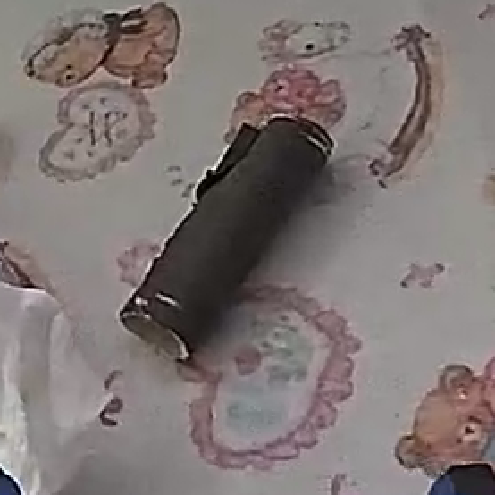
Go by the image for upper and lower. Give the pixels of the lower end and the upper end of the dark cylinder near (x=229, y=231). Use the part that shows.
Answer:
(x=148, y=345) and (x=310, y=116)
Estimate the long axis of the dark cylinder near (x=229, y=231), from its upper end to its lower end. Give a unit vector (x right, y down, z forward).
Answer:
(-0.53, 0.77, -0.36)
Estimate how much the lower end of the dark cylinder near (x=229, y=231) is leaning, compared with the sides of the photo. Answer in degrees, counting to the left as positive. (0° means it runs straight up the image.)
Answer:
35
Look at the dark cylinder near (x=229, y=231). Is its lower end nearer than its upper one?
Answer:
Yes.
